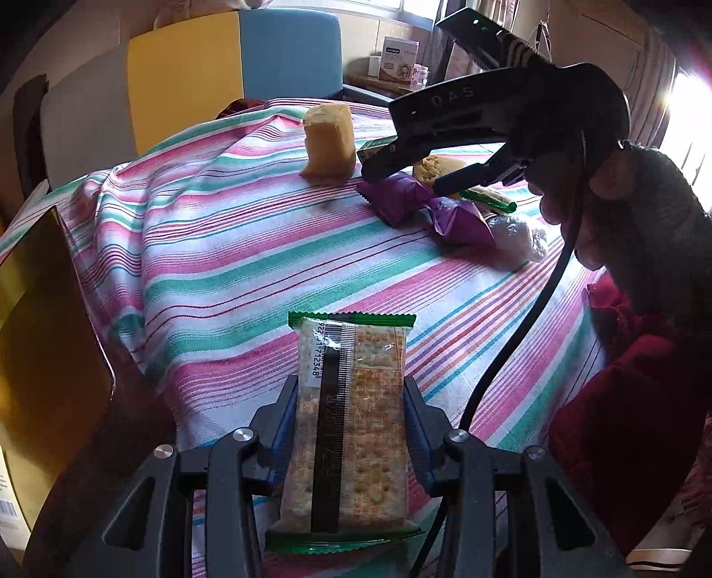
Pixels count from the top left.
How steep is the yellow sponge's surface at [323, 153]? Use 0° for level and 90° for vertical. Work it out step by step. Normal (right, down, forward): [-0.05, 0.90, -0.43]
Up: [0.12, -0.66, -0.74]
Result: 74 degrees.
